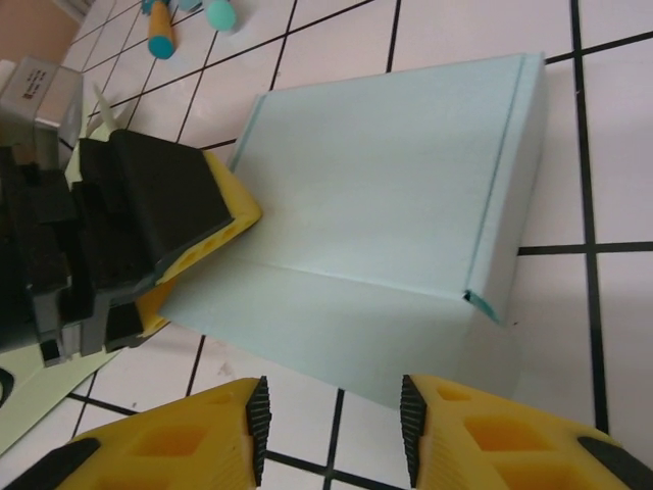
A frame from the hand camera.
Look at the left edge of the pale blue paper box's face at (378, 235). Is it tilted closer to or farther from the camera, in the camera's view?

farther

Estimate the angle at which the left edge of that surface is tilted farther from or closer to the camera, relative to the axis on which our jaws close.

farther by 29 degrees

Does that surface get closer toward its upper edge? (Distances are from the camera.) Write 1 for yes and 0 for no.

0

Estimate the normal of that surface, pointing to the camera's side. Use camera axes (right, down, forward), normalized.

(-0.50, -0.40, -0.77)

